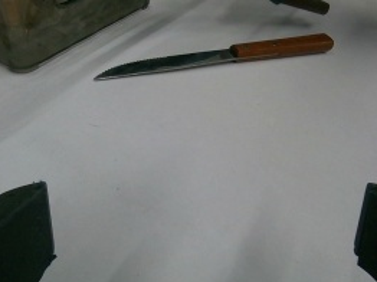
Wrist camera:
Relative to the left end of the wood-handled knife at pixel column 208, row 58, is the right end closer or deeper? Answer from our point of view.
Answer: deeper
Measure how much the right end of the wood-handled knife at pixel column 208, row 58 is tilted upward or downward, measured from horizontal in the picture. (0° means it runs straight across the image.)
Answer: 8° upward
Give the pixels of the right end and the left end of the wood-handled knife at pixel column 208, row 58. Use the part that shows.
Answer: column 333, row 40 and column 94, row 74
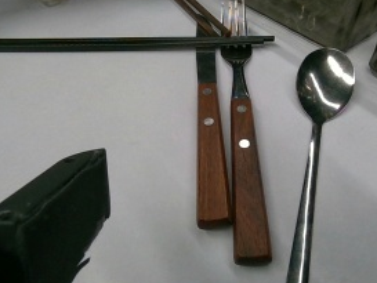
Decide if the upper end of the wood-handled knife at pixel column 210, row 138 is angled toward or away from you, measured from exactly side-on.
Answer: away from me
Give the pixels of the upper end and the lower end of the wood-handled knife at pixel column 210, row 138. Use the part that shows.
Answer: column 206, row 50 and column 214, row 228
